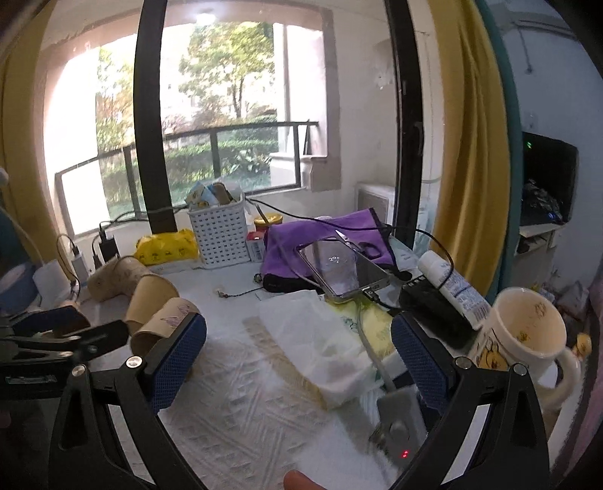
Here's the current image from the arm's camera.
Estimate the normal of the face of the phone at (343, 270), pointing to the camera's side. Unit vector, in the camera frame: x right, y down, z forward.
x=-0.21, y=-0.89, z=-0.40

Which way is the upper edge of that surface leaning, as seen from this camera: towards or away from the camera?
Away from the camera.

